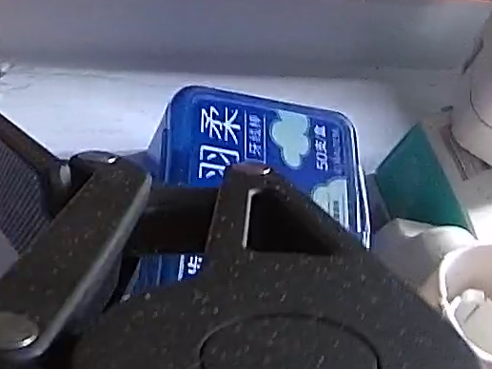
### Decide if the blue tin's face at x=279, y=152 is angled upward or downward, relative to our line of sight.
up

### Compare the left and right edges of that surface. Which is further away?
right

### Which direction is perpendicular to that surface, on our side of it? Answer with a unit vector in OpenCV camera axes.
[0.41, -0.44, -0.80]

